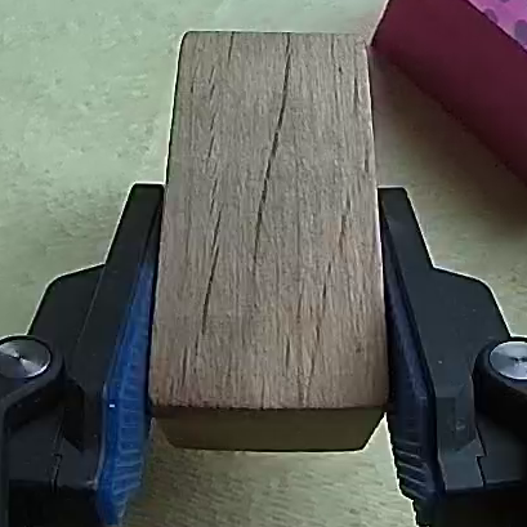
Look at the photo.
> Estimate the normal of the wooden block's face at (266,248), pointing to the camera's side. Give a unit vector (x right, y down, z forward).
x=0.02, y=-0.38, z=-0.92
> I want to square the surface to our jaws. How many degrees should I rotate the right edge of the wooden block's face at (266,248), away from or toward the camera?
0 deg
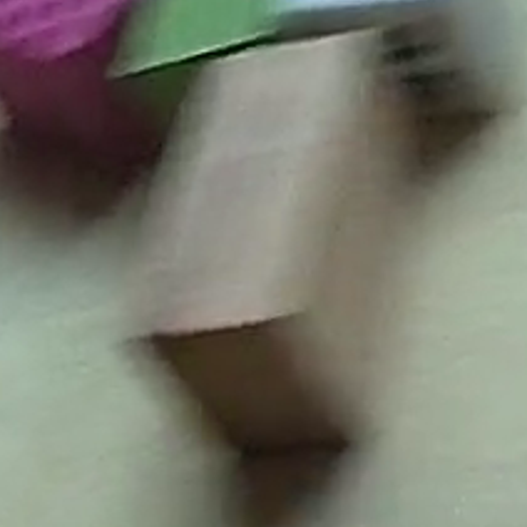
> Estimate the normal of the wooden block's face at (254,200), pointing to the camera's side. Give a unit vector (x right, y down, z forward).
x=-0.45, y=-0.63, z=-0.64
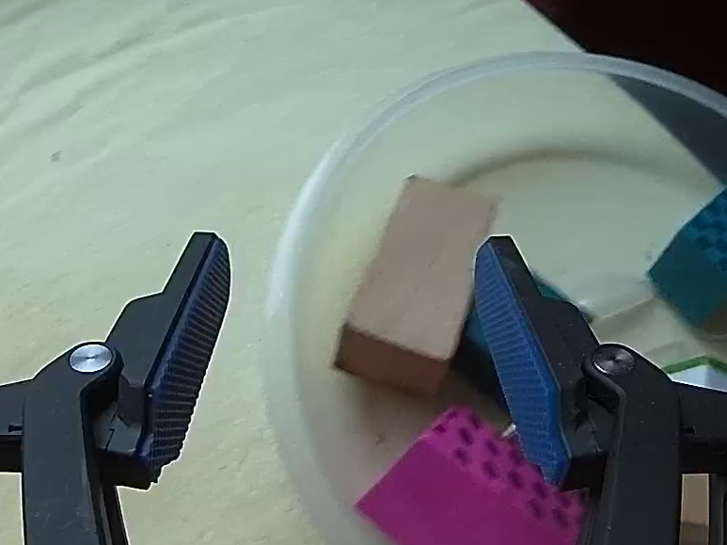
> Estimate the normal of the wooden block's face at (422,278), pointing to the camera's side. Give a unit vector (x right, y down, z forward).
x=0.13, y=-0.53, z=-0.84
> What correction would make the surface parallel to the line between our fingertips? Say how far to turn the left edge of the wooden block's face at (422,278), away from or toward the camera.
turn it away from the camera by 6 deg
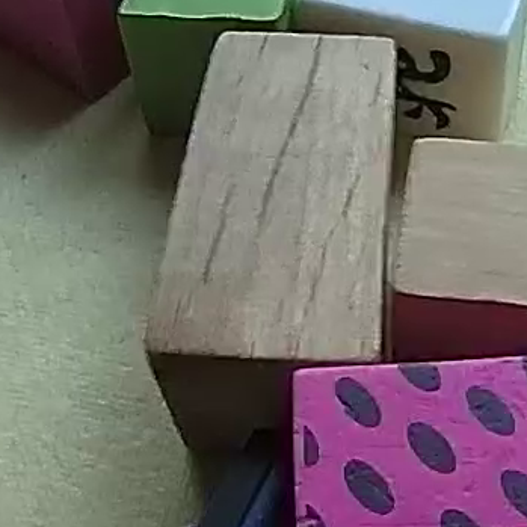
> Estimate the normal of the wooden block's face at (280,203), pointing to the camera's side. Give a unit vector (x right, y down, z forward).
x=-0.11, y=-0.58, z=-0.81
